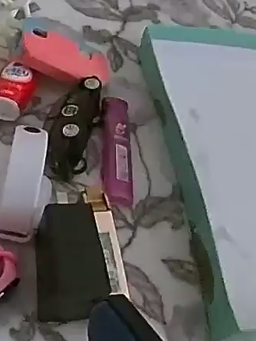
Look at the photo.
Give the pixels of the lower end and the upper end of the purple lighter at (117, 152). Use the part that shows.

(117, 208) and (114, 96)

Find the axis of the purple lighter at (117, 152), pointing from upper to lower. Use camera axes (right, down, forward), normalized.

[0.02, 0.83, -0.55]

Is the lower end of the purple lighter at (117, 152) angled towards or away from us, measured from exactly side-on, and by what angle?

36 deg towards us

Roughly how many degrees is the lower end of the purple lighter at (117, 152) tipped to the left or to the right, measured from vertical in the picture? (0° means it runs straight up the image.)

1 deg to the right

